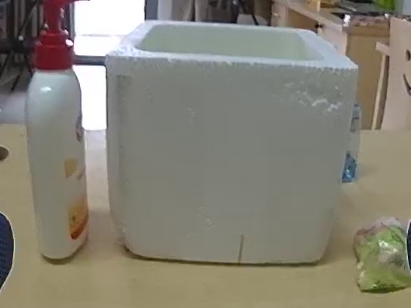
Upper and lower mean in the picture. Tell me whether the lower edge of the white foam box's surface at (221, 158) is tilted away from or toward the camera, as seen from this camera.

away from the camera

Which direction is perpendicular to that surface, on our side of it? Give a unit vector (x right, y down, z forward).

x=-0.01, y=0.40, z=-0.91

